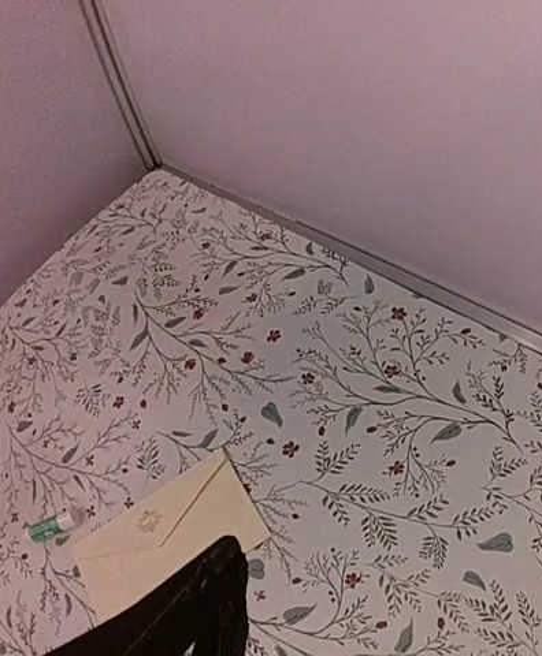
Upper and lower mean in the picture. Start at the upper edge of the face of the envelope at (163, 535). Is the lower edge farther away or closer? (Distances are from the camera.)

Closer.

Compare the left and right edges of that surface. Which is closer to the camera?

Right.

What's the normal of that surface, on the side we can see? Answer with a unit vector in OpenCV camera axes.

(-0.29, -0.57, -0.77)

